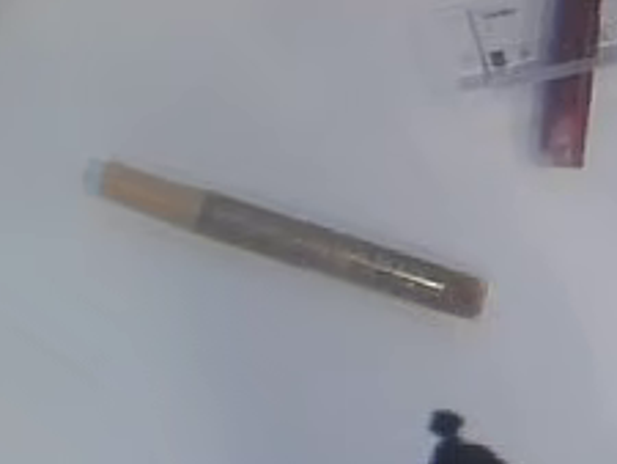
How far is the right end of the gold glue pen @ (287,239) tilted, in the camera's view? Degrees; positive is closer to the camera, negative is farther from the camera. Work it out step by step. Ends: right (485,302); left (97,178)
Axis, left to right (right, down, forward): (0.93, 0.30, 0.21)
Result: -12
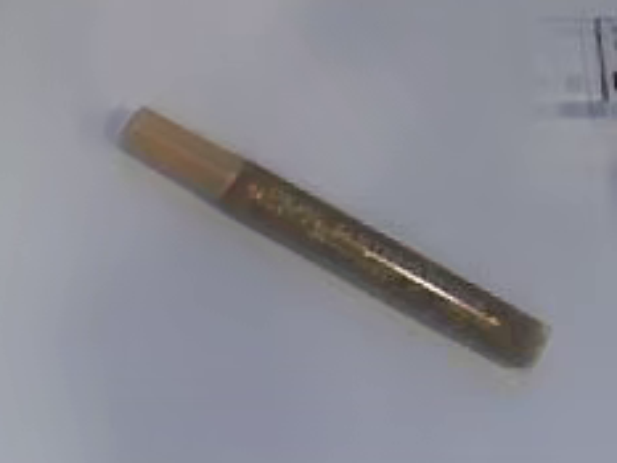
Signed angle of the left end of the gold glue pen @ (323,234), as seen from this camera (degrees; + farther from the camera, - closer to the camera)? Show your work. Ends: left (125,124); right (539,354)
Axis, right to left (right, down, forward): (-0.82, -0.51, -0.24)
Result: -15
